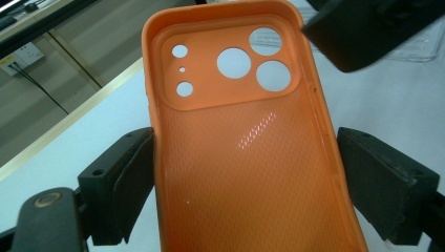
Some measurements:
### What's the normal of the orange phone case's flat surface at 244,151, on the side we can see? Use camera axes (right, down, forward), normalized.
x=0.01, y=-0.26, z=-0.97

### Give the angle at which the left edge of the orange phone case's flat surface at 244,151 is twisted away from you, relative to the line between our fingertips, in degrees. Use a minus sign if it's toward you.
0

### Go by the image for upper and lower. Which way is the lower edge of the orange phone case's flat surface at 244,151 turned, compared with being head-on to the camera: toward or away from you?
toward

